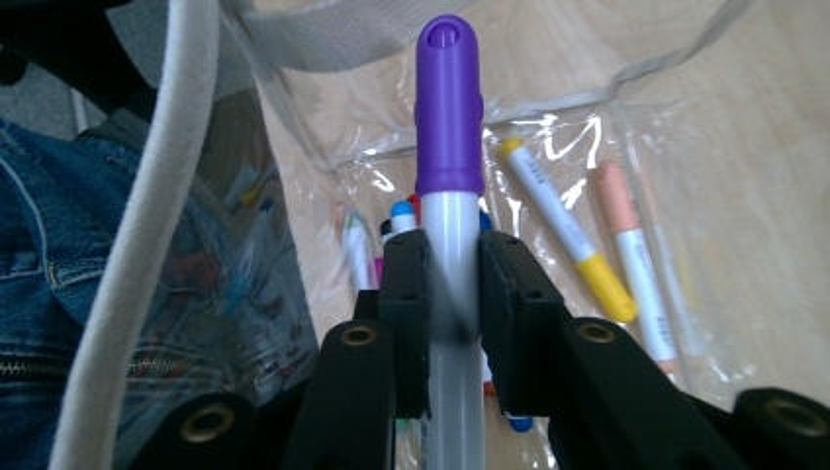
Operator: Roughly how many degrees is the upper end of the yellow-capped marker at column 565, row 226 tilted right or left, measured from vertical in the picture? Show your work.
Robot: Ends: upper column 506, row 139; lower column 629, row 321
Result: 34° left
